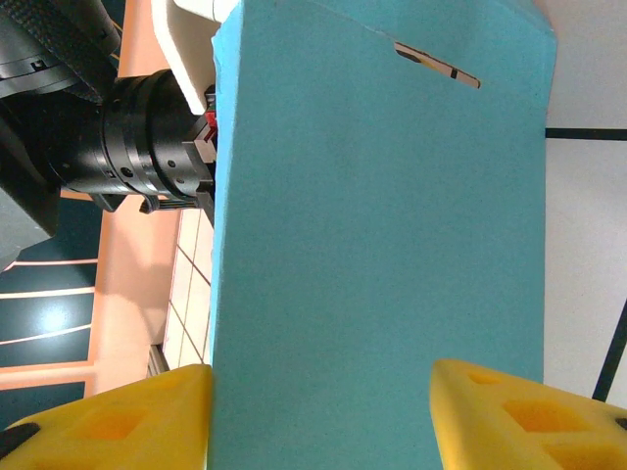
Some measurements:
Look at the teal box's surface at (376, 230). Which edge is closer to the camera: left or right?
the left edge

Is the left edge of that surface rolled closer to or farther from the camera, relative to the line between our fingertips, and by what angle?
closer to the camera by 32°

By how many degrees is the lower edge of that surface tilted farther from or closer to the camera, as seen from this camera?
closer to the camera by 5°

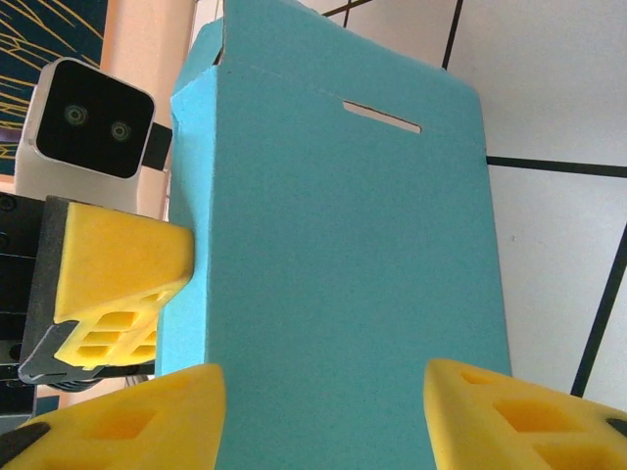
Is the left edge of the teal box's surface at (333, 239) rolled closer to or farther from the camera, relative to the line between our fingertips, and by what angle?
closer to the camera by 35°

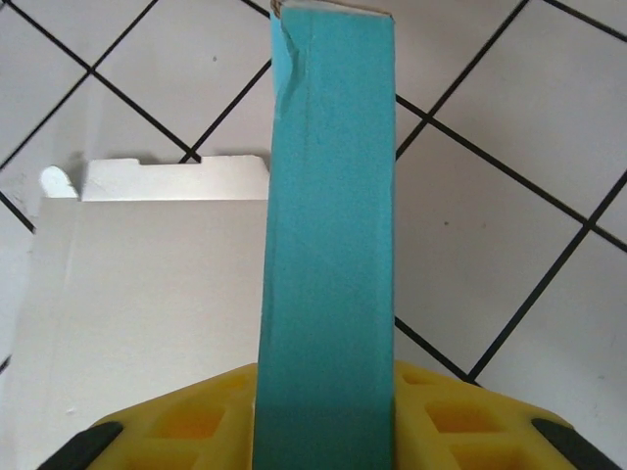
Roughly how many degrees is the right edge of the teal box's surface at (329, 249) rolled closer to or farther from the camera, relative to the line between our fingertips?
farther from the camera by 4°

